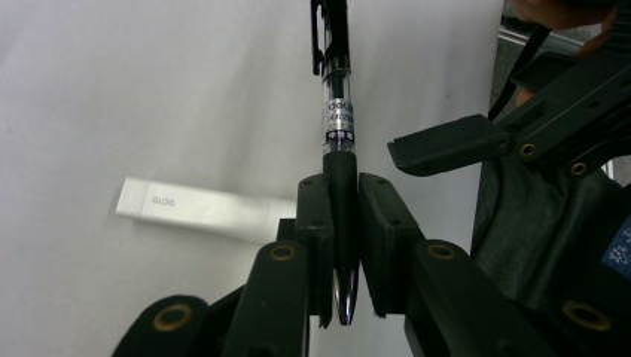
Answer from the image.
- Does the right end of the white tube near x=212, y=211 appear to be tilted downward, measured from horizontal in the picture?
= Yes.
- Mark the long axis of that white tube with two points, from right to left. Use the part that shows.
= x=293, y=226 and x=120, y=195
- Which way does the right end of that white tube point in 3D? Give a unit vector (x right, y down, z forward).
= [0.98, 0.18, 0.07]
